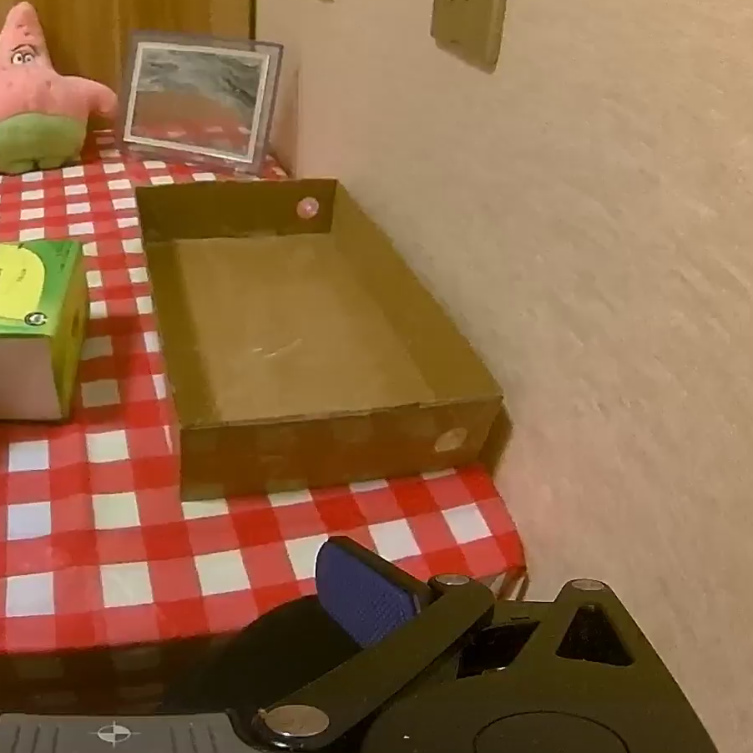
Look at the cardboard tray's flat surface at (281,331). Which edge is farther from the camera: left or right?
Right
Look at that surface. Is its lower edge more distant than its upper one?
No
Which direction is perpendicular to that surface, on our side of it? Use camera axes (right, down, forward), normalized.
[0.21, -0.75, -0.62]
